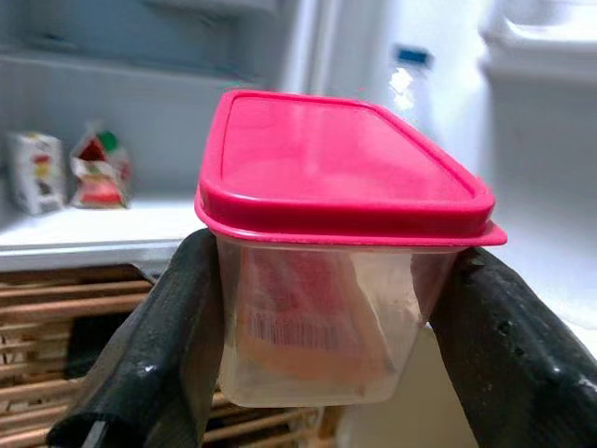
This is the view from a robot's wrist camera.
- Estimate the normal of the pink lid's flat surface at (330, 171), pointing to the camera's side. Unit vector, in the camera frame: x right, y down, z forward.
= [0.10, -0.88, -0.47]
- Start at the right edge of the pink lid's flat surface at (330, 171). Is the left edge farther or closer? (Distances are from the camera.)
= closer
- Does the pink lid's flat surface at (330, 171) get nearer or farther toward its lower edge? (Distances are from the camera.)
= nearer
